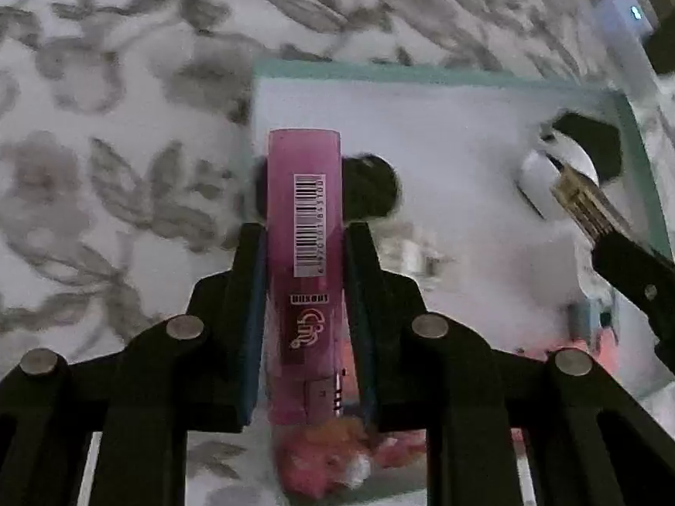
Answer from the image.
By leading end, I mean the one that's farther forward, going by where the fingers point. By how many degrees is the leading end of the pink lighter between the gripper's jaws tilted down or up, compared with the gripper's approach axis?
Up by 58°

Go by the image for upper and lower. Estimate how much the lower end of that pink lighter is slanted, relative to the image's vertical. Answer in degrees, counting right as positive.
-2

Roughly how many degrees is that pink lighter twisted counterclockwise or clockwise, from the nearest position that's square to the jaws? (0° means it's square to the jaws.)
Clockwise by 2°

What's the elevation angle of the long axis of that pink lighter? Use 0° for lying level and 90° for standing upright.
10°

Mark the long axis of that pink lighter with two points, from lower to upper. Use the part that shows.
[300, 425] and [309, 129]

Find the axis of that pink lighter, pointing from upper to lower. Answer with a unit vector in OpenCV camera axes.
x=-0.02, y=1.00, z=-0.01

